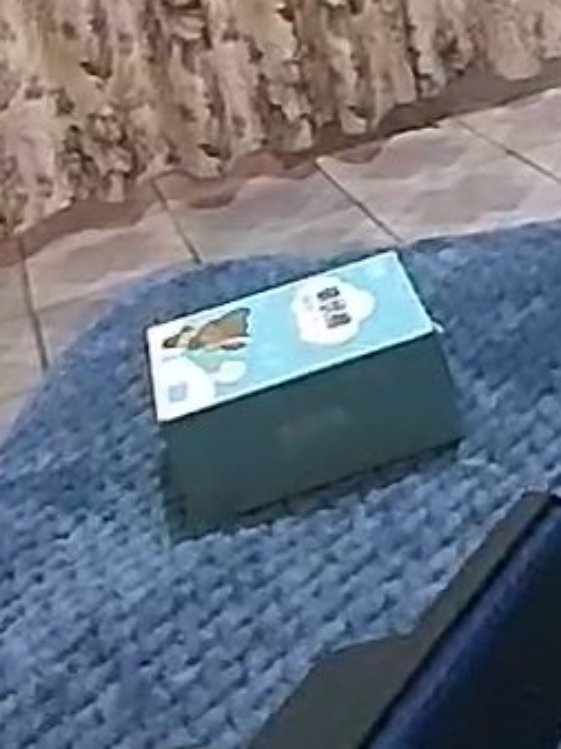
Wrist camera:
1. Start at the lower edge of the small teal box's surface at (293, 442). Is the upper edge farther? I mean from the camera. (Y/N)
N
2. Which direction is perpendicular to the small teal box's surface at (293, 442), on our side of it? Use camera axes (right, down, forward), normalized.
(0.13, 0.37, -0.92)
